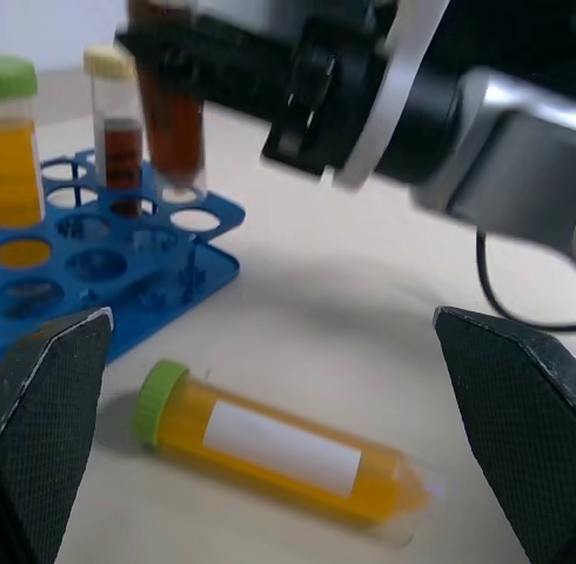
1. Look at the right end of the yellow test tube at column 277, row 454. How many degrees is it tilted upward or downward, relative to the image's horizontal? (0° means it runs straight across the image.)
20° down
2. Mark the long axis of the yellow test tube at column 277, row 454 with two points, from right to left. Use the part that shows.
column 438, row 511 and column 135, row 403
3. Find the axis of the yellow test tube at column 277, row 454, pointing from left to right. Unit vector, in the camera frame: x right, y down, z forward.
(0.96, 0.27, -0.10)
